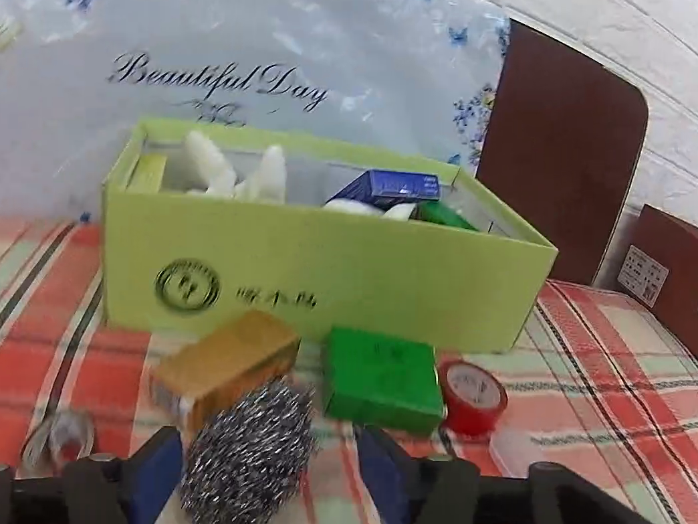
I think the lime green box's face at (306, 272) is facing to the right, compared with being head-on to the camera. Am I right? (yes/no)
yes
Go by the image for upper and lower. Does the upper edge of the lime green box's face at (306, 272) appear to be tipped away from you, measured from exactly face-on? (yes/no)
no
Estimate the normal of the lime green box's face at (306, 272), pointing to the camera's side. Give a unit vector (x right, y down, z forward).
(0.23, 0.50, -0.83)
